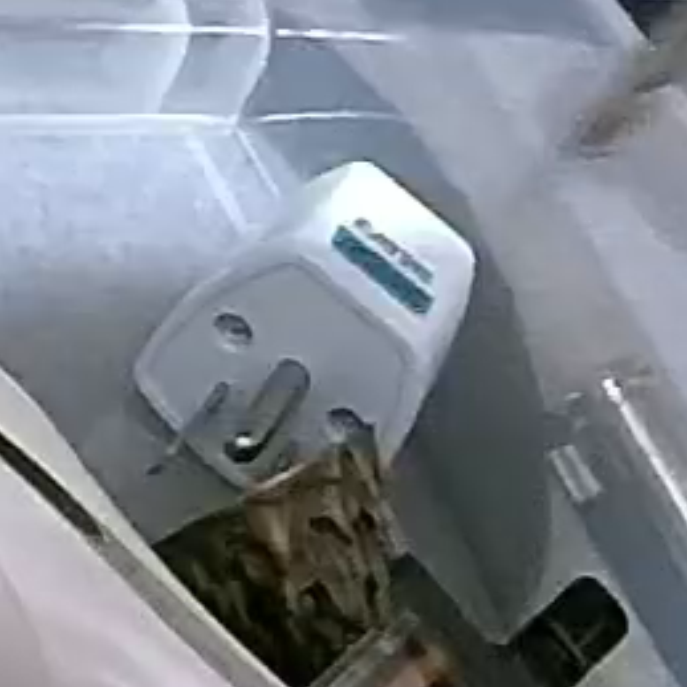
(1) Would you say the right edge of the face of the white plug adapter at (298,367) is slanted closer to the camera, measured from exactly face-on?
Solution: Yes
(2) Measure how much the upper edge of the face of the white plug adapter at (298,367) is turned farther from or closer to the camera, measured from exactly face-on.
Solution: 2 deg closer
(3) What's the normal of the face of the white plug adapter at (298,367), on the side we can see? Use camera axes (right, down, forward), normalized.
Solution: (-0.16, 0.02, -0.99)
